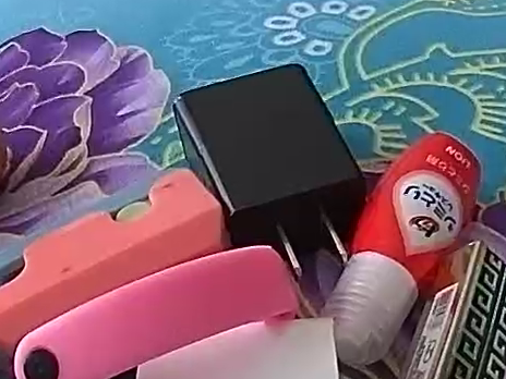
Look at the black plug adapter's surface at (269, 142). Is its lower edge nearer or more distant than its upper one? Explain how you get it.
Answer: Normal (right, down, forward): [-0.09, -0.63, -0.77]
Result: nearer
